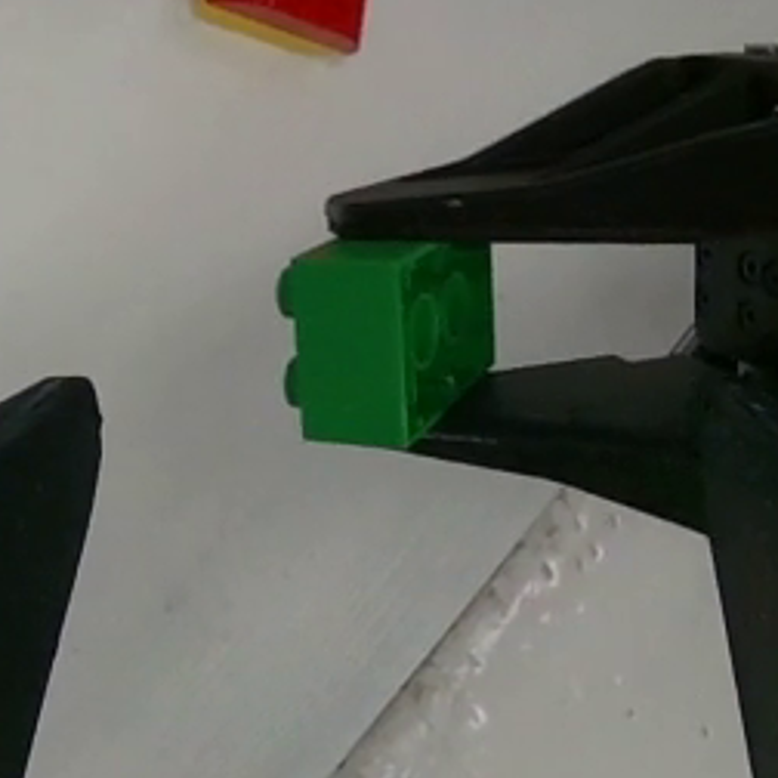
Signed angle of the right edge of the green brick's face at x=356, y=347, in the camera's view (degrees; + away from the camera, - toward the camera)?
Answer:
-25
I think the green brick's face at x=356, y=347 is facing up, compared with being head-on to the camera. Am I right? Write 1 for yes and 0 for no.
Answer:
0
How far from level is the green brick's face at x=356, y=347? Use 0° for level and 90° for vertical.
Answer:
60 degrees
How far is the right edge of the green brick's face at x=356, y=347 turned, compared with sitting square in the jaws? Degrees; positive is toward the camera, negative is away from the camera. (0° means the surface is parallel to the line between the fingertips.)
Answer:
20
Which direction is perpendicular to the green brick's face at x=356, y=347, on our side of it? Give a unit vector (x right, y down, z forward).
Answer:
(-0.38, 0.28, -0.88)
